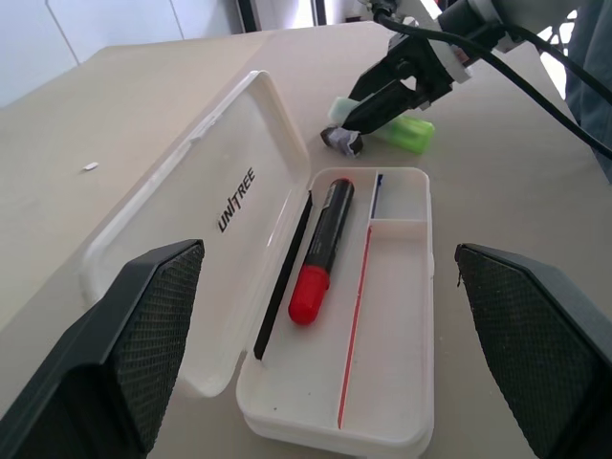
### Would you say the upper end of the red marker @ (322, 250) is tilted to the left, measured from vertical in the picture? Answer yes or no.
No

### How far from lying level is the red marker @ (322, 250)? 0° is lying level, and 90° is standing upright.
0 degrees

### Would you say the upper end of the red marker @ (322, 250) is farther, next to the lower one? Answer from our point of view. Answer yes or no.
Yes

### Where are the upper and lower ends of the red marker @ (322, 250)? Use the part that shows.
(345, 178) and (298, 324)

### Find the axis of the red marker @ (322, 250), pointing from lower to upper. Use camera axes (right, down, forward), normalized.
x=0.25, y=-0.67, z=0.70

